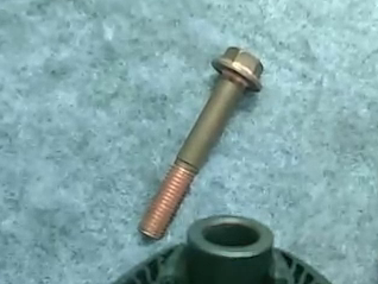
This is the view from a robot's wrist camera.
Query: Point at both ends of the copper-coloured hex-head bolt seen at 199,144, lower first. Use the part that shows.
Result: 147,236 and 250,53
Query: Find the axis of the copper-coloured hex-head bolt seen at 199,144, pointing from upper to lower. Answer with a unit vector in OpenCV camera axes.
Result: x=-0.49, y=0.87, z=-0.05
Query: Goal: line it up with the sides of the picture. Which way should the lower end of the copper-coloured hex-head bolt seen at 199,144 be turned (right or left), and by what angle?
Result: turn it right by 29 degrees
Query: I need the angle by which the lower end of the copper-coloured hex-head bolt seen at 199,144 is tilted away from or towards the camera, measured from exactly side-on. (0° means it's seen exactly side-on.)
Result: towards the camera by 3 degrees
